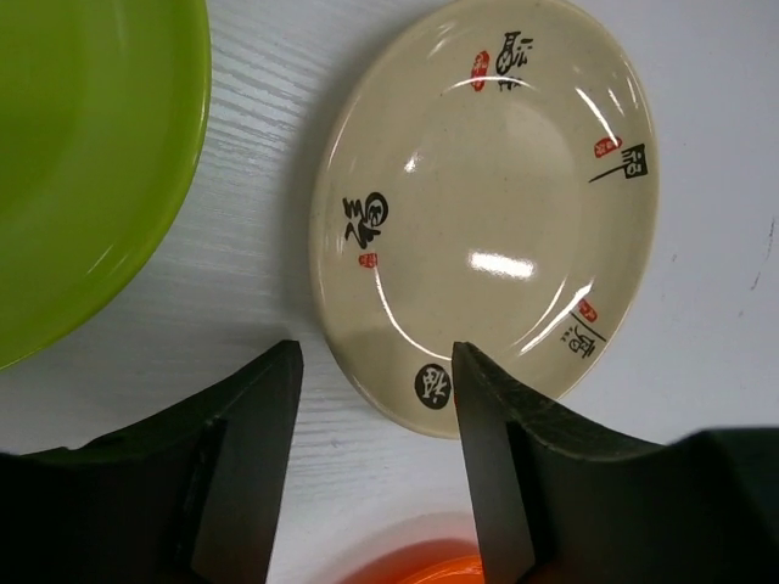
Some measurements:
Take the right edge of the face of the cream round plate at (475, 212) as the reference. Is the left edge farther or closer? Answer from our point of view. closer
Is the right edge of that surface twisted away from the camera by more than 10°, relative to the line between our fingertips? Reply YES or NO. YES
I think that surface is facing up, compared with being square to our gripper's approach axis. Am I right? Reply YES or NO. YES
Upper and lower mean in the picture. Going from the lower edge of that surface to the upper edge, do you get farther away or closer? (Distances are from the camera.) closer
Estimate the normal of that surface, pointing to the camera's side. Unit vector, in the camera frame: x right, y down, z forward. [0.47, 0.25, -0.85]
